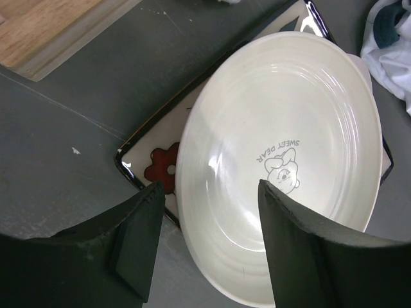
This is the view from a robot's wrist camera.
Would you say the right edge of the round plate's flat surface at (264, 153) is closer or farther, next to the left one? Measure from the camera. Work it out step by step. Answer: Normal (right, down, forward): (0.39, 0.15, -0.91)
Result: Farther
